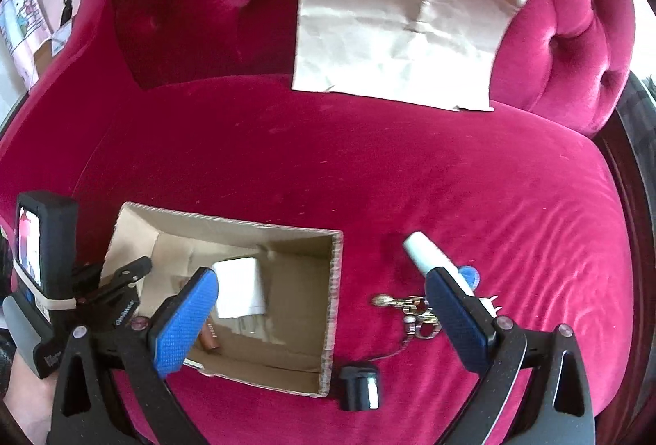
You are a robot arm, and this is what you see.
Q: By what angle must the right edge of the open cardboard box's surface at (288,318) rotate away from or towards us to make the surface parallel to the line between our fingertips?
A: turn it away from us by 2°
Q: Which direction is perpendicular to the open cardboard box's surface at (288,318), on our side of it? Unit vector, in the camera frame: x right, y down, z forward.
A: x=-0.01, y=-0.36, z=-0.93
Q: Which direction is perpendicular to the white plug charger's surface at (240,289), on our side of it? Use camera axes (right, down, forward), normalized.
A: x=-0.01, y=-0.33, z=-0.94
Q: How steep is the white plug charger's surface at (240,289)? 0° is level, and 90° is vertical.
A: 1°
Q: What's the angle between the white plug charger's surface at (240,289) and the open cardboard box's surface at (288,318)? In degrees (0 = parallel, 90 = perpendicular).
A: 2°
